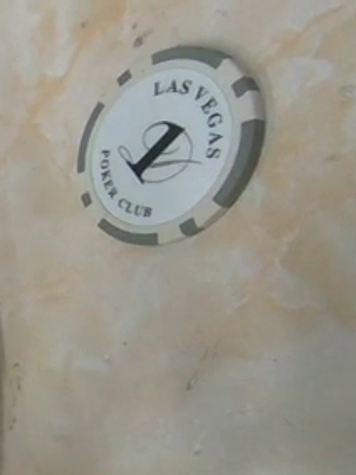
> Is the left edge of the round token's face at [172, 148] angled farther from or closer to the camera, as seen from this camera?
Farther from the camera.
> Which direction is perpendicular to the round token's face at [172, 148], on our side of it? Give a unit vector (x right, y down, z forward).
[-0.56, -0.05, -0.83]
